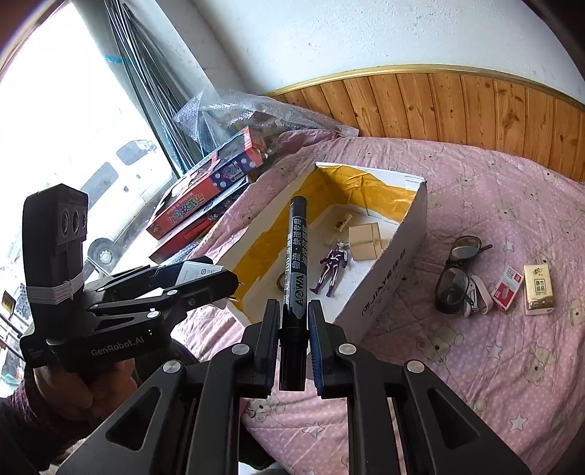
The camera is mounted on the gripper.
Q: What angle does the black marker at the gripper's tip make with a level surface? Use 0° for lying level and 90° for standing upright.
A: 4 degrees
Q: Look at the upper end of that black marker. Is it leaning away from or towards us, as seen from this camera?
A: away
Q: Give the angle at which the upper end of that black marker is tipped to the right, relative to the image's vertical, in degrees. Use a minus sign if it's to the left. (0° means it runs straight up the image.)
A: 2
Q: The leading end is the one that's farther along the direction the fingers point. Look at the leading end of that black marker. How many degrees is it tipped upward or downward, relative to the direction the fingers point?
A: 38 degrees up
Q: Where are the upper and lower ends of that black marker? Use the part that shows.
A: (298, 195) and (291, 391)
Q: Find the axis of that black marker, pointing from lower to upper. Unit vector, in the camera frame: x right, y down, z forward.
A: (0.04, -0.77, 0.64)
